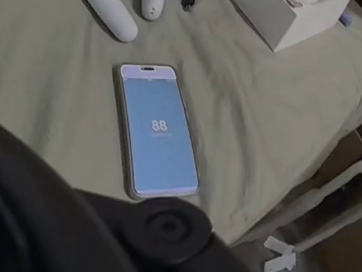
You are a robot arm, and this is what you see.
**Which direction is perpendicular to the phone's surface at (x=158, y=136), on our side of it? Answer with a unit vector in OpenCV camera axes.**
x=0.45, y=-0.47, z=-0.76

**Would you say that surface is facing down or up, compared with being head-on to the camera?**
up

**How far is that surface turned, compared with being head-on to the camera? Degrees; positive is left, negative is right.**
-28

